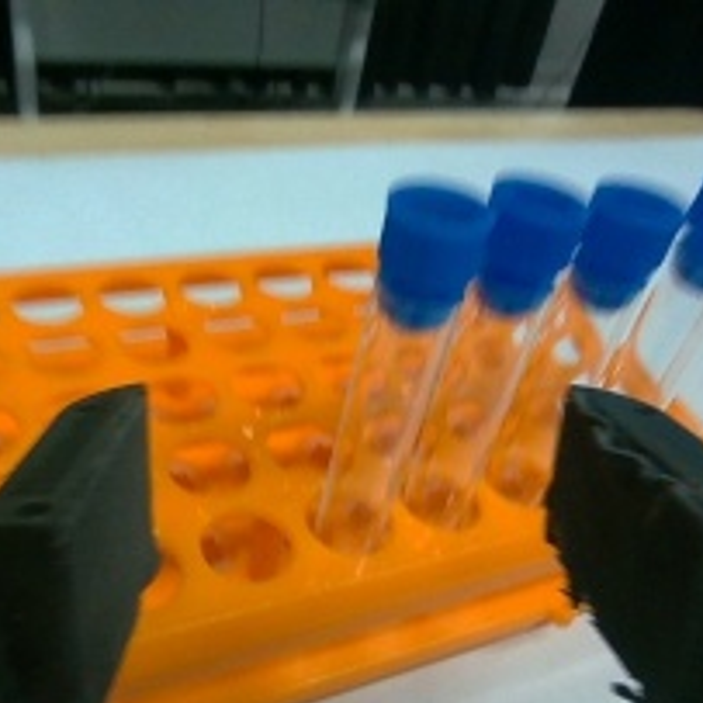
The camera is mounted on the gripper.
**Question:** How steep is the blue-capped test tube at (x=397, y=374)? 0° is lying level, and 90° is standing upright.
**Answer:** 88 deg

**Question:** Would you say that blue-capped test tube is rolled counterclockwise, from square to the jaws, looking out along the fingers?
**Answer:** No

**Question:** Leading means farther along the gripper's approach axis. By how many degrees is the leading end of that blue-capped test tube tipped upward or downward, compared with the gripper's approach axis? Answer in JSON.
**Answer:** {"direction": "down", "degrees": 64}

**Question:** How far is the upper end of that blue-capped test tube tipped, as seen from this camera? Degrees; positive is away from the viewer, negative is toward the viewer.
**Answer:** -41

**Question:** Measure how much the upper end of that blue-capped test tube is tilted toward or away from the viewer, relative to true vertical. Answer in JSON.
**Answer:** {"direction": "toward", "degrees": 2}

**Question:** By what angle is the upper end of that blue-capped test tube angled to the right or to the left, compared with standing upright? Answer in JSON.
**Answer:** {"direction": "right", "degrees": 1}

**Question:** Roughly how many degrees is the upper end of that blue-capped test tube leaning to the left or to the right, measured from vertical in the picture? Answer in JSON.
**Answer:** {"direction": "right", "degrees": 18}

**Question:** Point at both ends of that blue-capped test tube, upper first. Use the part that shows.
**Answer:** (x=456, y=190) and (x=341, y=549)

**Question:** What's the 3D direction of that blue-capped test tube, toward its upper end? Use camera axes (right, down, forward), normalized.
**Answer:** x=0.20, y=-0.77, z=-0.61

